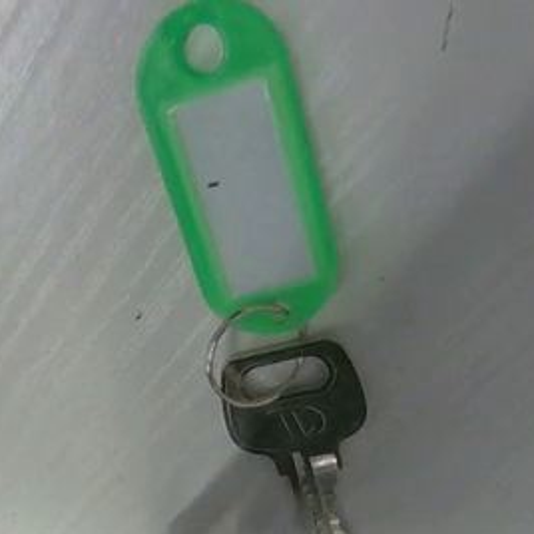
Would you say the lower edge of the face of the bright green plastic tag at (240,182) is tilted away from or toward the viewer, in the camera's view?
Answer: Away
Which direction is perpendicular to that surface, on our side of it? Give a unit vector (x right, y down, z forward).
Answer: (0.00, 0.27, -0.96)
